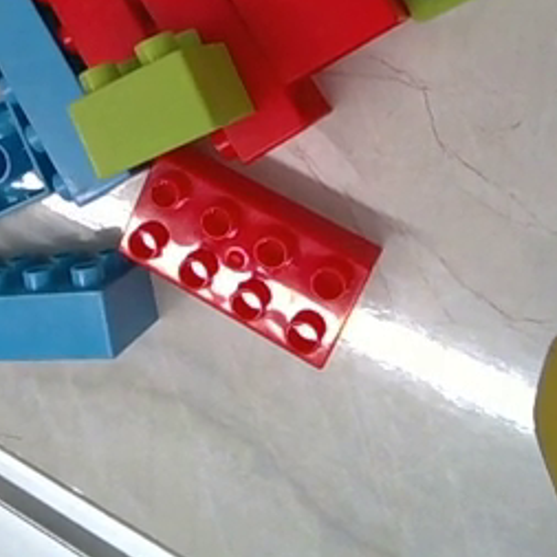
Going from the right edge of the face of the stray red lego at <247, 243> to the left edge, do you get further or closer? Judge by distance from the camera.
further
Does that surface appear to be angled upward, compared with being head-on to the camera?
nope
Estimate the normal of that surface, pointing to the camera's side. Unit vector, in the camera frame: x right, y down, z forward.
x=-0.26, y=0.30, z=-0.92
